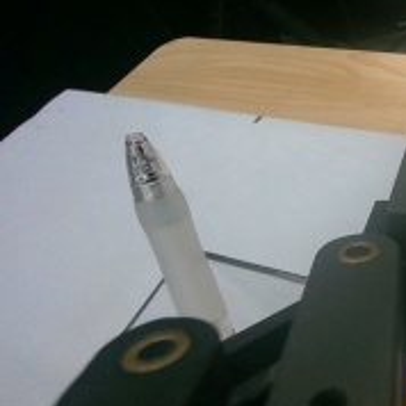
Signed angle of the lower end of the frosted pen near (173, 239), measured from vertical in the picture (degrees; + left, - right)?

-21

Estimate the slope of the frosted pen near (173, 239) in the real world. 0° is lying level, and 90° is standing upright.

61 degrees

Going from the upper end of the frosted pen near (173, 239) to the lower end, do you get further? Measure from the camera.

yes

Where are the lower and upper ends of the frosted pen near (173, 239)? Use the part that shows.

(213, 342) and (132, 133)

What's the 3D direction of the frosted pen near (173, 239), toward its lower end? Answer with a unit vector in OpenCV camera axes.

[0.29, 0.91, 0.30]

